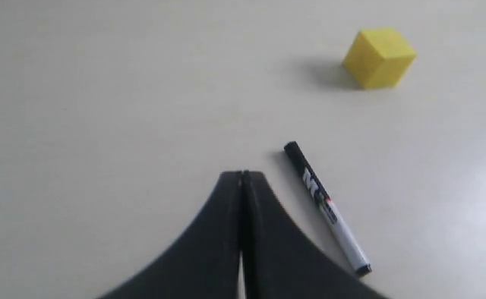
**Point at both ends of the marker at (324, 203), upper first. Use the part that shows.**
(288, 142) and (366, 273)

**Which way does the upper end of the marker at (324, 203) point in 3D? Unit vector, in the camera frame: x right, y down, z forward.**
(-0.38, -0.78, 0.50)

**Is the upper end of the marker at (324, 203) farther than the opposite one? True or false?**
True.

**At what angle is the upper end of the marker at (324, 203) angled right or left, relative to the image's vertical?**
Left by 31°.

